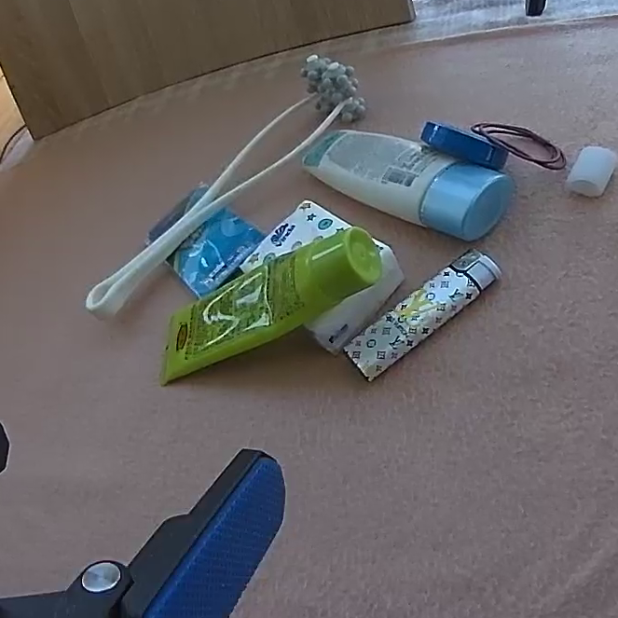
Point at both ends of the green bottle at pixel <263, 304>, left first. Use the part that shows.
<152, 364> and <377, 248>

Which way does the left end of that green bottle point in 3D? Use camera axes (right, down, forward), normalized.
[-0.69, 0.31, 0.65]

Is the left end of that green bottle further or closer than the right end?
further

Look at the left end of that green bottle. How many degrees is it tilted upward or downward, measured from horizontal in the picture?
27° down

